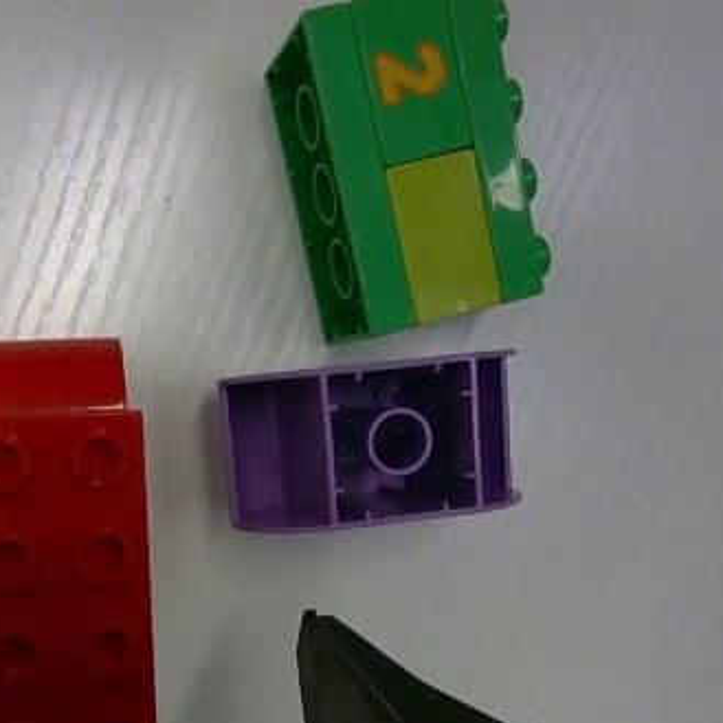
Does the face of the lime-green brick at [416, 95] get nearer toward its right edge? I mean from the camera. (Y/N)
N
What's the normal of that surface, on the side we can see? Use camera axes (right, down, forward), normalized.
x=0.34, y=-0.05, z=-0.94
